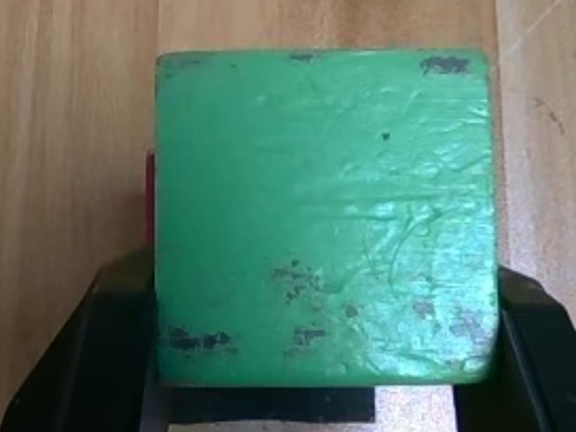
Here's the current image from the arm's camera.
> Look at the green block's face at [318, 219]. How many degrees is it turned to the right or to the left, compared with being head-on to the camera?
4° right
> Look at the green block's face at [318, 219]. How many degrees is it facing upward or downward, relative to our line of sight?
5° up
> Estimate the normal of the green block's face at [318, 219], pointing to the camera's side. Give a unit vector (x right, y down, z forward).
(0.03, -0.09, -1.00)
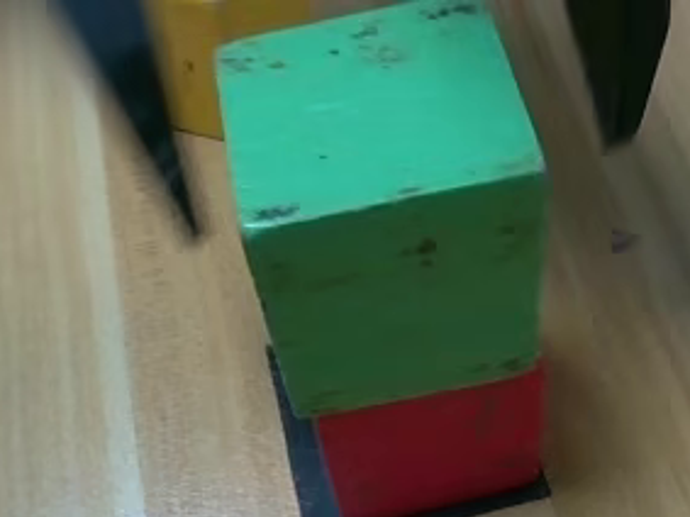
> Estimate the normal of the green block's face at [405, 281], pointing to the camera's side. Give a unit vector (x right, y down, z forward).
(0.15, 0.65, -0.75)
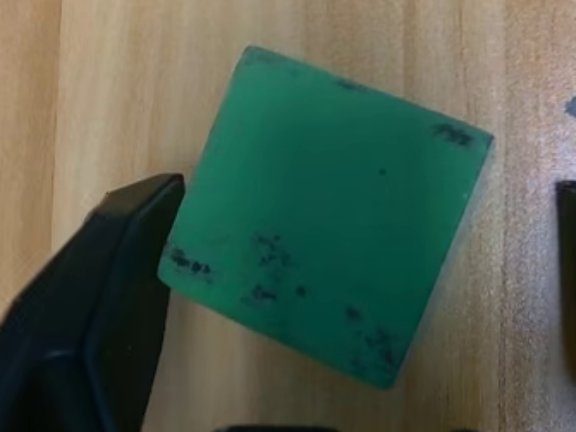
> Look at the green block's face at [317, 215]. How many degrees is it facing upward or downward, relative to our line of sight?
2° up
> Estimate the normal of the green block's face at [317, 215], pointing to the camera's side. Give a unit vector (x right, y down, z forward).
(-0.29, -0.03, -0.96)
